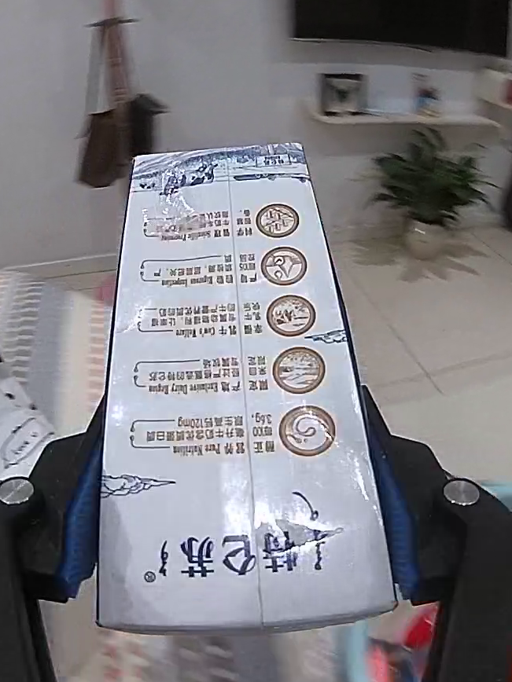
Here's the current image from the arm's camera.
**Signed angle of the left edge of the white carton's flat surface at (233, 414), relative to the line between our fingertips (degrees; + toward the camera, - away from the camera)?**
-2

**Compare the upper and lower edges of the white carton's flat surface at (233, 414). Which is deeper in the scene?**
upper

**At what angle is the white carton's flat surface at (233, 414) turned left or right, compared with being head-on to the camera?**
3 deg left

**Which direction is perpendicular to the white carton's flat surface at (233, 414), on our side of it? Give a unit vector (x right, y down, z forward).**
[-0.01, -0.50, -0.87]

